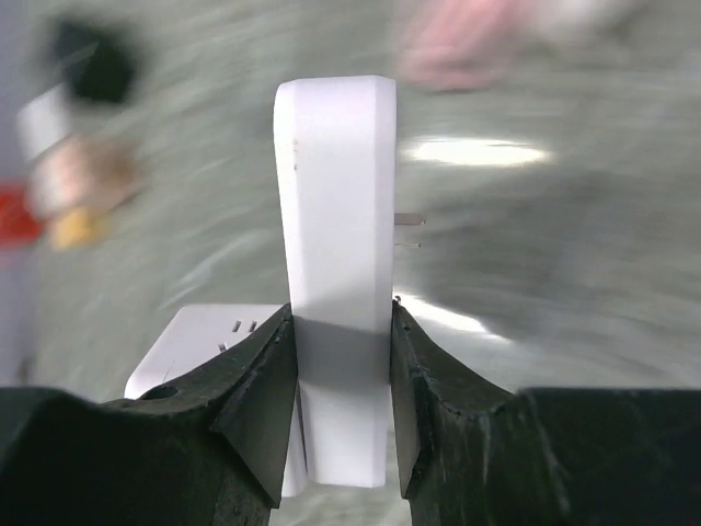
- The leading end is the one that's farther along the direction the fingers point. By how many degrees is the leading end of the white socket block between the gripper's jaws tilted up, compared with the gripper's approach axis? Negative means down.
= 67
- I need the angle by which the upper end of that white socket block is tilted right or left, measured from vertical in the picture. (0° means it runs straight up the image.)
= Left by 2 degrees
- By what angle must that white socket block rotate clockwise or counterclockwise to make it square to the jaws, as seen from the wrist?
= Turn it clockwise by 1 degree
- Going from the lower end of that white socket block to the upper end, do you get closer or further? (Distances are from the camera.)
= Closer
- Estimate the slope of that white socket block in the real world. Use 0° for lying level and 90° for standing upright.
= 17 degrees
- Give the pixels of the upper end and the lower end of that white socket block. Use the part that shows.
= [331, 76] and [349, 488]
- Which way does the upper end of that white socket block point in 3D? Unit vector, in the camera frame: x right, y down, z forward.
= [-0.03, -0.88, -0.47]
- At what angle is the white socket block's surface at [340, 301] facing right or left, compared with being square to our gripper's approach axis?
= Left by 5 degrees
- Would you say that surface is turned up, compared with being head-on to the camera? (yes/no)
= No
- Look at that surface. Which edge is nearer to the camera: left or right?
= The right edge
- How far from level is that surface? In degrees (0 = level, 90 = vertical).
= 34 degrees
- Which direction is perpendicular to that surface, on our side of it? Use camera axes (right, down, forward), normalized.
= [-0.11, 0.47, -0.88]
